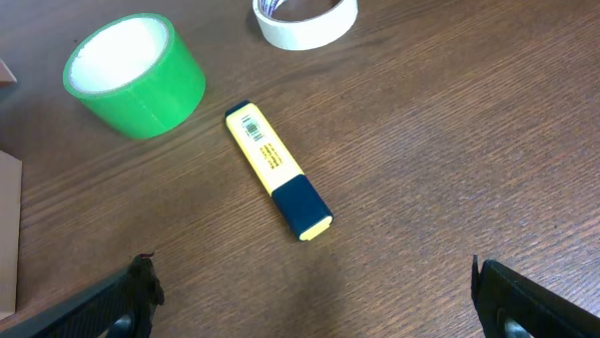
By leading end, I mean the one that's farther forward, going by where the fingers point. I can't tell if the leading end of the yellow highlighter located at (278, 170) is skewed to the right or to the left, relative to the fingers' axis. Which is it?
to the left
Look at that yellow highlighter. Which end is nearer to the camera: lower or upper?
the lower end
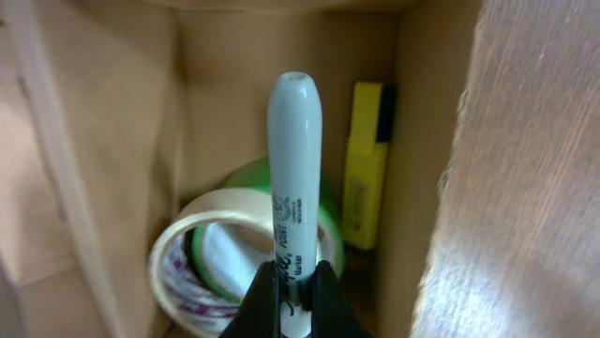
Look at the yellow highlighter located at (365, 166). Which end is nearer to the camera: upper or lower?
the upper end
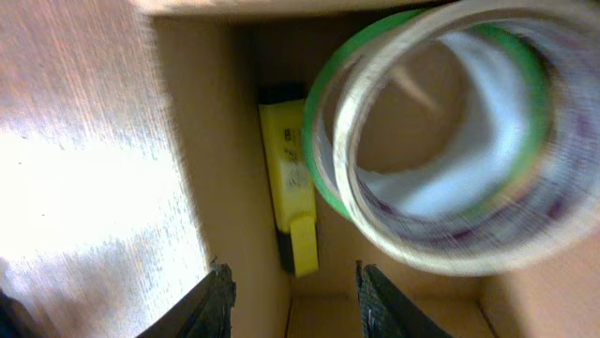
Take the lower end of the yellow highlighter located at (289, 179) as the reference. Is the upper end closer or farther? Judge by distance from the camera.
closer
